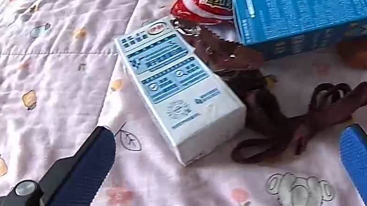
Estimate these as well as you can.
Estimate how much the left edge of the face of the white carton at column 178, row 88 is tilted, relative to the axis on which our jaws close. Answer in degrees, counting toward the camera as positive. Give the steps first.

Normal (right, down, forward): [-0.14, -0.54, -0.83]
Line between the fingertips: [0.99, 0.02, -0.14]
Result: -2

